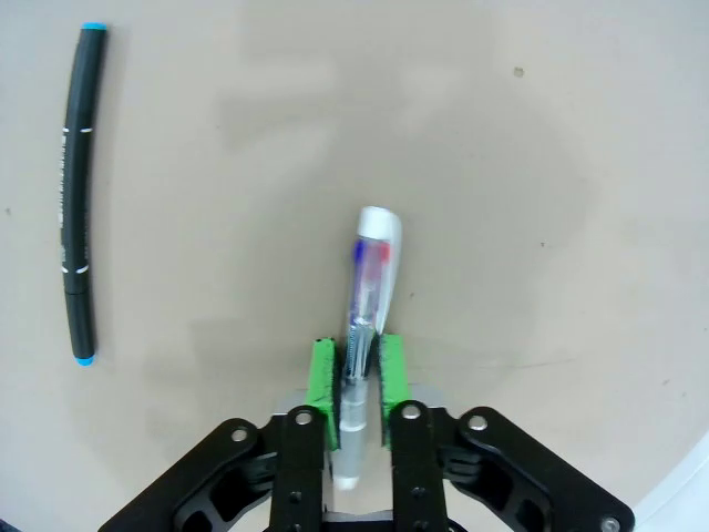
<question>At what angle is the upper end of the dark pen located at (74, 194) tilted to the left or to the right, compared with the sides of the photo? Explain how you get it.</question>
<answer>Ends: upper (95, 23); lower (85, 365)
Result: To the right by 2°.</answer>
